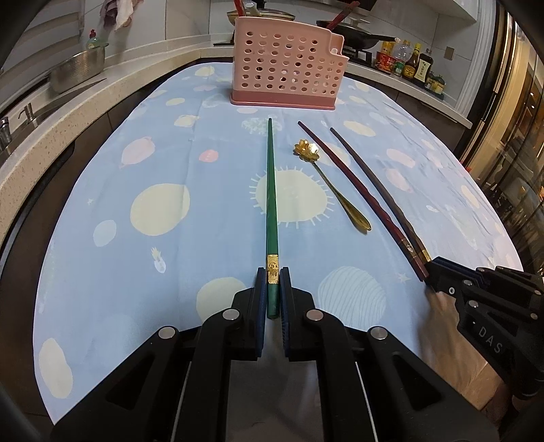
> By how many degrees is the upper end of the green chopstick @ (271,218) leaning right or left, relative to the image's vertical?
Left by 1°
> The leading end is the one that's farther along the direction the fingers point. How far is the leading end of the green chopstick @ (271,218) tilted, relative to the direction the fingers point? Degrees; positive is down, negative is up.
-36
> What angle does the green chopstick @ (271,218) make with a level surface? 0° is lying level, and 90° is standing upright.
1°
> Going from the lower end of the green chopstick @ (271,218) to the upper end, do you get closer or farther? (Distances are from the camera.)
Farther
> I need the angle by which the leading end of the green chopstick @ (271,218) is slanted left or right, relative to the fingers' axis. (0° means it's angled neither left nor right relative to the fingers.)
Left by 1°
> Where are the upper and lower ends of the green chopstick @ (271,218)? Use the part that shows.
(270,118) and (273,318)
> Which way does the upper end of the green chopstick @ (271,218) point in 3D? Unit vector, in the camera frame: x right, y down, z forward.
x=-0.02, y=-0.79, z=0.62
